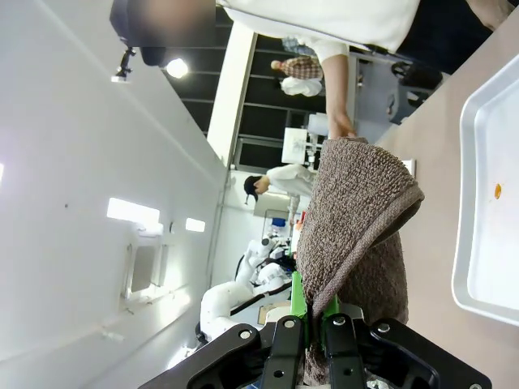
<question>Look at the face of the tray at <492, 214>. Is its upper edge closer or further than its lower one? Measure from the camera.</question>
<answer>further</answer>
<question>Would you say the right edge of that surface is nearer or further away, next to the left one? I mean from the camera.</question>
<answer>nearer</answer>
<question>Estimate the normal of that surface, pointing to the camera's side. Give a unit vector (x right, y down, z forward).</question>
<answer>(-0.99, -0.15, 0.07)</answer>
